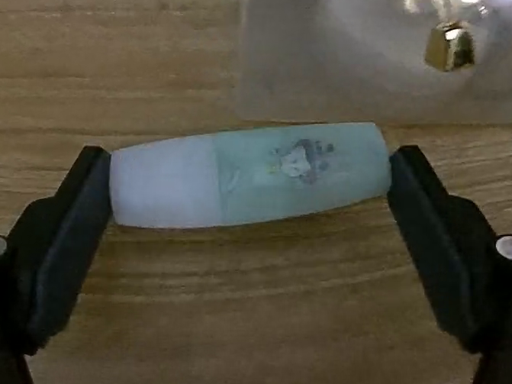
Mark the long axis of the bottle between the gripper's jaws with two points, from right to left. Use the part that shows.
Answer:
(388,152) and (108,195)
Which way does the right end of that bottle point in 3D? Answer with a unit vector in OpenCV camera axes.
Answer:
x=0.99, y=-0.16, z=0.04
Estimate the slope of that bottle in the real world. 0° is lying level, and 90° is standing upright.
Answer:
8 degrees
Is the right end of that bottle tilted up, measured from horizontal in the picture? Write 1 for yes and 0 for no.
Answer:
1
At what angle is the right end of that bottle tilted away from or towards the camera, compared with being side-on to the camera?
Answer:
2 degrees away
